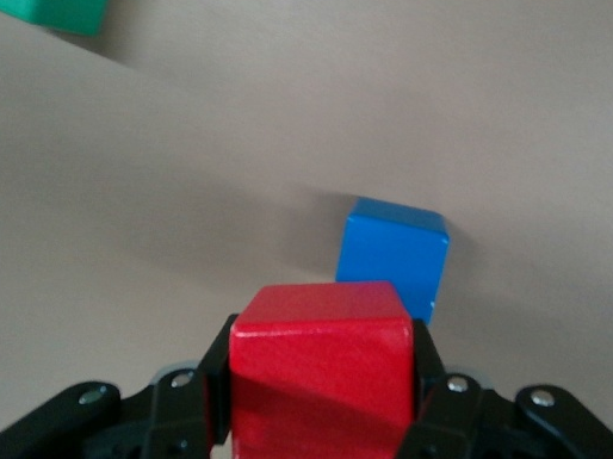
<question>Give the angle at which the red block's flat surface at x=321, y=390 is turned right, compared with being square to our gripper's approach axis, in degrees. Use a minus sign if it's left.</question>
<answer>2</answer>
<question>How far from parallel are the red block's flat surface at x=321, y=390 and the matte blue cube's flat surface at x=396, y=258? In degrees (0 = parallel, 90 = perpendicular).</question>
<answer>10 deg.</answer>
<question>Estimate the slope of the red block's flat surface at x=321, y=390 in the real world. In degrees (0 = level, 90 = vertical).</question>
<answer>9 deg.</answer>
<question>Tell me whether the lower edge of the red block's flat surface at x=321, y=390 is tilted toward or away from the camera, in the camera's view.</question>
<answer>Away.</answer>
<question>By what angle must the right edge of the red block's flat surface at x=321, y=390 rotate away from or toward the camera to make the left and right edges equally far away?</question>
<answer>Turn it 3 deg away from the camera.</answer>
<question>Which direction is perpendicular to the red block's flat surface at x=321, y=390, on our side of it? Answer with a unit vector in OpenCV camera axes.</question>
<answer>x=-0.08, y=0.16, z=-0.98</answer>
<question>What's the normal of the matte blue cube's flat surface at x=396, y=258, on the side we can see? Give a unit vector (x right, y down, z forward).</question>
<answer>x=-0.21, y=0.27, z=-0.94</answer>
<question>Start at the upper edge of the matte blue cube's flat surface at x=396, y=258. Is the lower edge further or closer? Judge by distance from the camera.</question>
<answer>Further.</answer>
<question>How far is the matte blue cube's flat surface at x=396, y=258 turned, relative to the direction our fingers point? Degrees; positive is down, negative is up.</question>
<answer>2</answer>
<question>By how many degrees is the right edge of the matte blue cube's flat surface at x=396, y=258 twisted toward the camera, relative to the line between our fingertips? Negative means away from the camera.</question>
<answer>6</answer>
